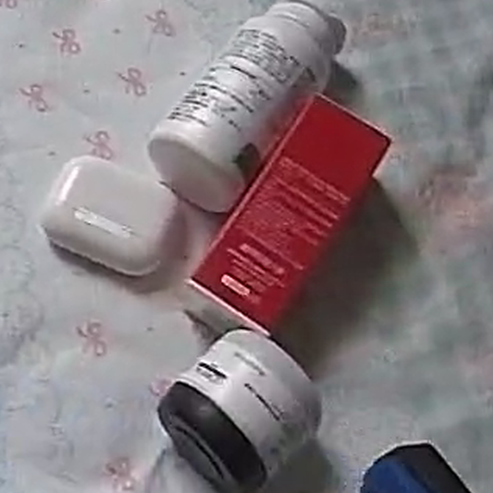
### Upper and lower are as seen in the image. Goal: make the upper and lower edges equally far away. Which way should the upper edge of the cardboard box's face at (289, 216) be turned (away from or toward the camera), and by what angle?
turn it 21° toward the camera

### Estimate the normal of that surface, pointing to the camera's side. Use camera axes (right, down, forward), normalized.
[0.11, -0.32, -0.94]

